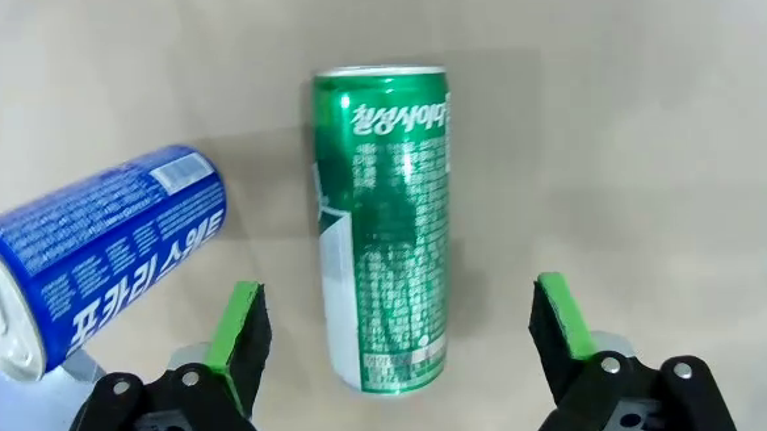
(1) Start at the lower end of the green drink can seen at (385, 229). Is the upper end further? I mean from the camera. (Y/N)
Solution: N
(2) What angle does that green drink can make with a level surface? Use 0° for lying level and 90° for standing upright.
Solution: 1 degree
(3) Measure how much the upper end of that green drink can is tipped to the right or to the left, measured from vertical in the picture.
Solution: 1 degree right
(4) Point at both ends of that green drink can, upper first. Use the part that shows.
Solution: (387, 65) and (383, 393)
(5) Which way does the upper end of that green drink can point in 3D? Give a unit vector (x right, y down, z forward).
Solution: (0.01, -0.95, -0.31)
